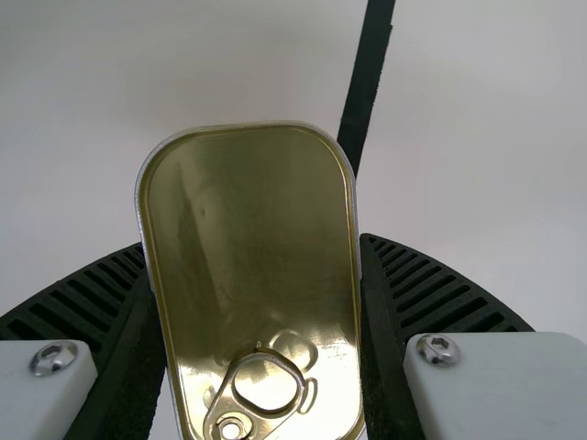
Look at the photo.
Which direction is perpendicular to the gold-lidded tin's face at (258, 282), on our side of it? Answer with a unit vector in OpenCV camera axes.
[0.11, 0.07, -0.99]
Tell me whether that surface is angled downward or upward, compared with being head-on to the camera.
down
